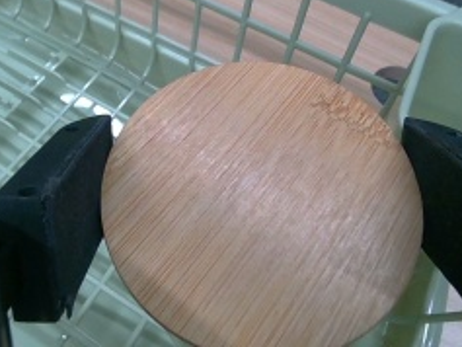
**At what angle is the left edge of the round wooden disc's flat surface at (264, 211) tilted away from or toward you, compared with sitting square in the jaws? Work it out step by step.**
Normal (right, down, forward): (0.07, -0.37, -0.92)
Line between the fingertips: (1.00, 0.00, 0.04)
Result: Toward me by 2 degrees

